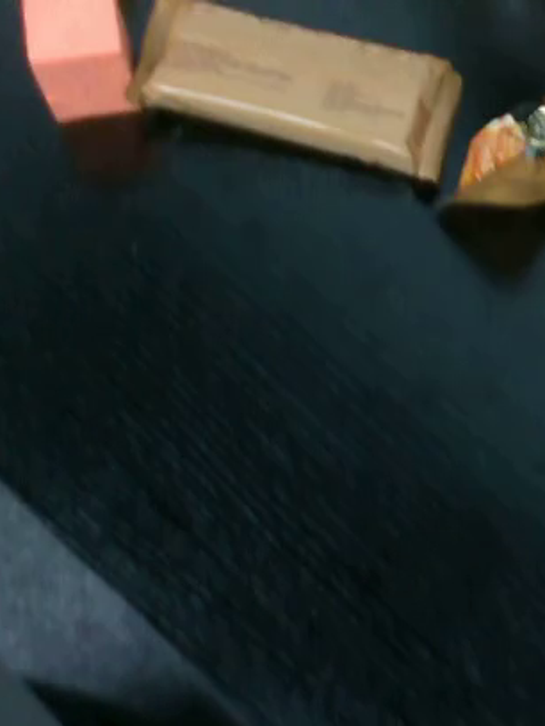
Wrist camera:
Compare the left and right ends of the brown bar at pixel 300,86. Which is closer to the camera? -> the right end
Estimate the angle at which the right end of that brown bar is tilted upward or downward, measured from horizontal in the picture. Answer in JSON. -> {"direction": "down", "degrees": 13}
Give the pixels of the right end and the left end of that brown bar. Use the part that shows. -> 455,122 and 132,47
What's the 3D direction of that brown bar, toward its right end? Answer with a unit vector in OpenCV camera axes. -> x=0.96, y=0.20, z=-0.22
